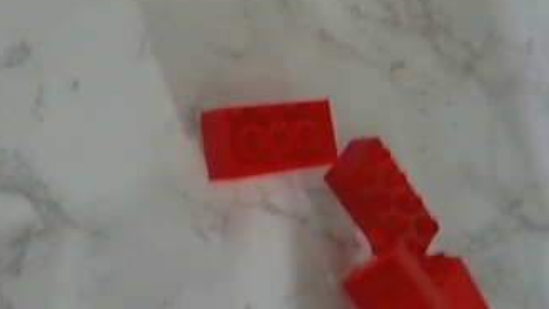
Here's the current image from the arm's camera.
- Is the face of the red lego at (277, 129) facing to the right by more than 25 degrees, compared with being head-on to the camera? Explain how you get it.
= Normal (right, down, forward): [0.61, -0.05, -0.79]
Result: Yes.
